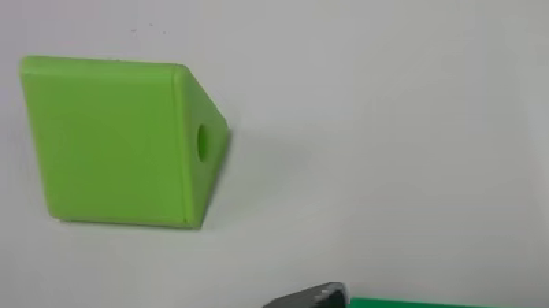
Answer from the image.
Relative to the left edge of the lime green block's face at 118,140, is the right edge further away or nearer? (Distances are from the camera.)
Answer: Nearer
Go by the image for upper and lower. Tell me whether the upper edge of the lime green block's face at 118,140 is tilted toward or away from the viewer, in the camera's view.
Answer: Toward
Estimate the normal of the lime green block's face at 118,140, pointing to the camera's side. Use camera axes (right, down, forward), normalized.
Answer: x=-0.11, y=0.38, z=-0.92
